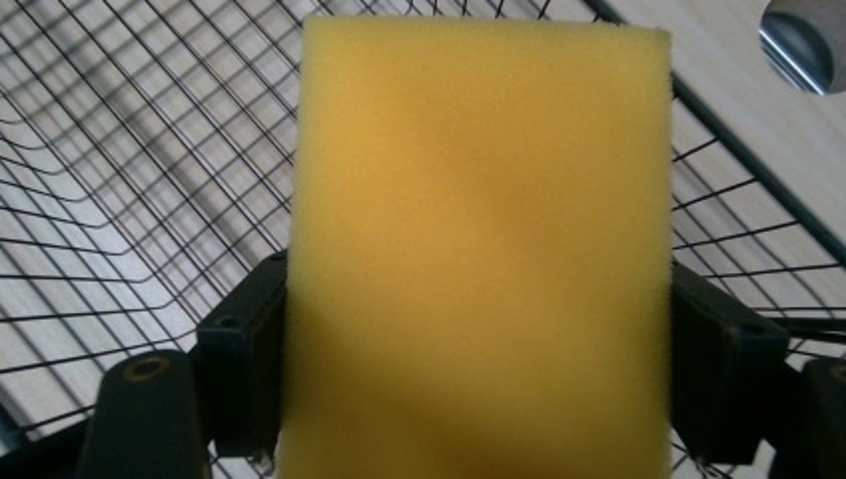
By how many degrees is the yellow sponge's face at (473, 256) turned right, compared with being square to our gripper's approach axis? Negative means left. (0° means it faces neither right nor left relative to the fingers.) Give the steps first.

Normal (right, down, forward): (0.00, 0.02, -1.00)
Fingers: (-0.01, -0.31, 0.95)
Result: 0

